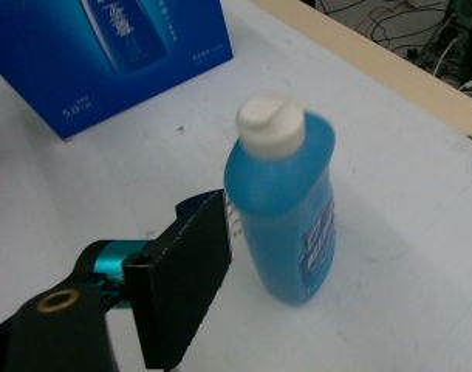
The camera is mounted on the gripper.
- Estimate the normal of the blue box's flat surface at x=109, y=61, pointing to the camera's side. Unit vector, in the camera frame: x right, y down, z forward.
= (0.52, 0.61, -0.59)
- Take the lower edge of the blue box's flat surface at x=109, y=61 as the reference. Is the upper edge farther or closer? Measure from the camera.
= closer
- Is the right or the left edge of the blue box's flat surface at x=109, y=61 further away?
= right
